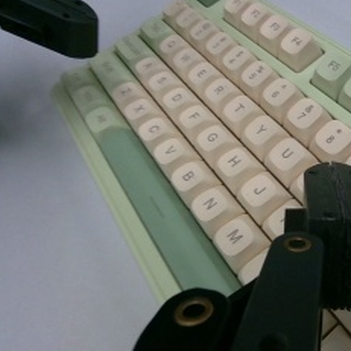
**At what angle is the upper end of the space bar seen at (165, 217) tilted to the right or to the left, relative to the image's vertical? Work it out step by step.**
Ends: upper (107, 130); lower (221, 300)
Result: To the left by 34 degrees

